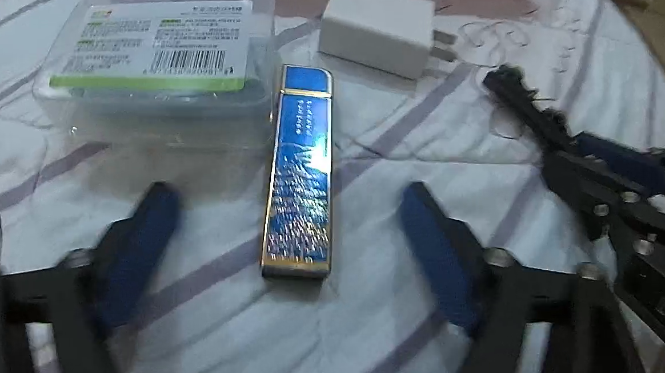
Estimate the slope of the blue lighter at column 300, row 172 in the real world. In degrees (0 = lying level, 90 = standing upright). 0 deg
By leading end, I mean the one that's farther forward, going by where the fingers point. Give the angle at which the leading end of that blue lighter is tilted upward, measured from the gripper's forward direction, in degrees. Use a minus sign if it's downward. 36
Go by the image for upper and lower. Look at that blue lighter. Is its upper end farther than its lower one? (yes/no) yes
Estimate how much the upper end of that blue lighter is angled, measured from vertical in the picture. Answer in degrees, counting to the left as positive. -3
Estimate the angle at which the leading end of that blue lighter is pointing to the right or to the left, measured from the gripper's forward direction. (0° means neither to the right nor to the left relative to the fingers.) right by 5 deg
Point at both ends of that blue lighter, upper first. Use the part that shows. column 304, row 65 and column 293, row 278
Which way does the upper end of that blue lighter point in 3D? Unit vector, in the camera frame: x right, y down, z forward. (0.00, -0.92, 0.40)
